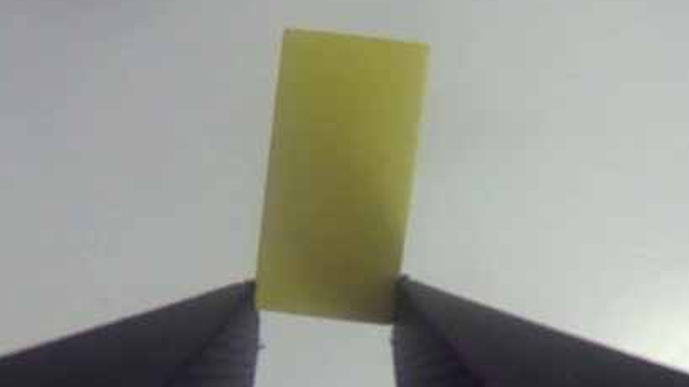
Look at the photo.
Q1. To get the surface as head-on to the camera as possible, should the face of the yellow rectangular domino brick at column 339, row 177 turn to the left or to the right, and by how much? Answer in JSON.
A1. {"turn": "none", "degrees": 0}

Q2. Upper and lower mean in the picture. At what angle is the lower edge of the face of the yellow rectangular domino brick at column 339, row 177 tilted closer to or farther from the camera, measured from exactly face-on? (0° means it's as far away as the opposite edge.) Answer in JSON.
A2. {"direction": "farther", "degrees": 6}

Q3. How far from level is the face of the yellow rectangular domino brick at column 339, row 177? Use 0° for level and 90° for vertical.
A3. 5 degrees.

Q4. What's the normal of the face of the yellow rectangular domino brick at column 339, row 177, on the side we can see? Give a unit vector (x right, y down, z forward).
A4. (0.00, 0.13, -0.99)

